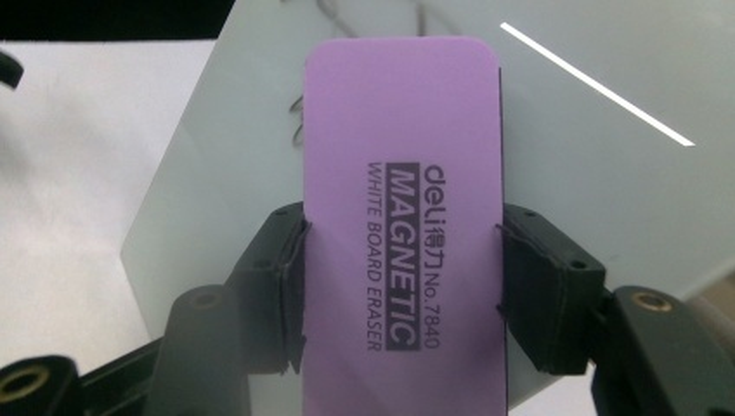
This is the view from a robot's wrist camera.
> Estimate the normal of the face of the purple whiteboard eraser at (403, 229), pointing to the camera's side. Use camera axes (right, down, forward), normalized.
(-0.09, -0.02, -1.00)
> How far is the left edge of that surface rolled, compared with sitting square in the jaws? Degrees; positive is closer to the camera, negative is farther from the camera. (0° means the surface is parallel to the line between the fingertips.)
-5
